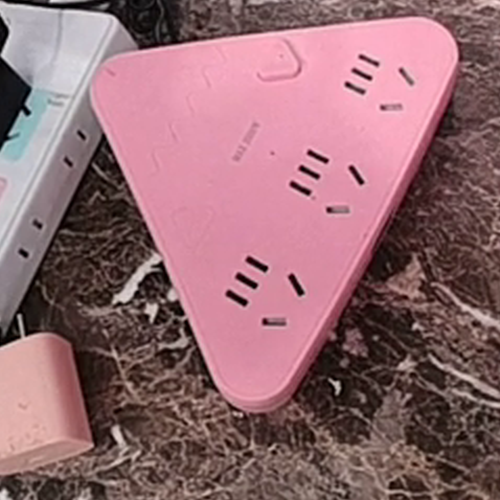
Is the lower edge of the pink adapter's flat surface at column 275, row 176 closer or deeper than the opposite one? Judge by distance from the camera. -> closer
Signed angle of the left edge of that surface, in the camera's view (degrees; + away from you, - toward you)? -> 2
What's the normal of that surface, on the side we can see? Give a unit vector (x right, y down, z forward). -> [-0.06, -0.28, -0.96]
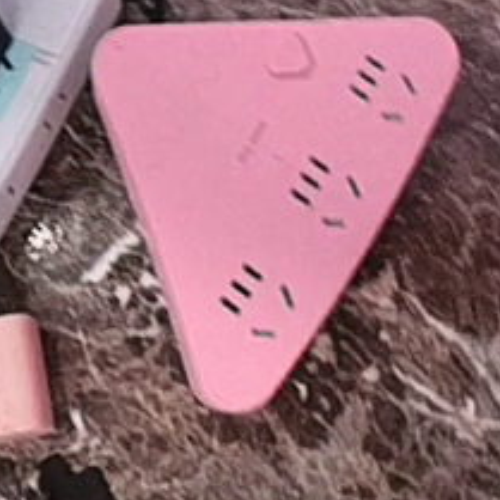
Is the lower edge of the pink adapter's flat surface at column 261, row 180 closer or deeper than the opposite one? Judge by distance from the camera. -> closer
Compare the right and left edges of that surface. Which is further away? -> right
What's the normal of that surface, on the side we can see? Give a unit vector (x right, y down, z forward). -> [0.15, -0.14, -0.98]
